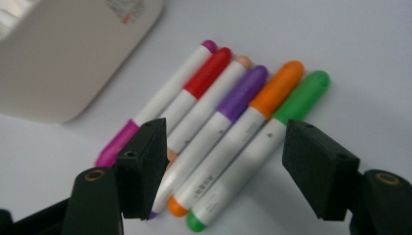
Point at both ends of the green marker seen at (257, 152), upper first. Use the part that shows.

(323, 71) and (192, 229)

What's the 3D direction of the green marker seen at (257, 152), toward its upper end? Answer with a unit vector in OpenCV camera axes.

x=0.65, y=-0.75, z=0.07

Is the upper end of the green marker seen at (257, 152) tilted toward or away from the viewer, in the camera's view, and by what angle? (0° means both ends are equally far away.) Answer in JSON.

{"direction": "away", "degrees": 7}

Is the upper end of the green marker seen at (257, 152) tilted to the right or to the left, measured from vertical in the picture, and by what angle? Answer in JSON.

{"direction": "right", "degrees": 40}

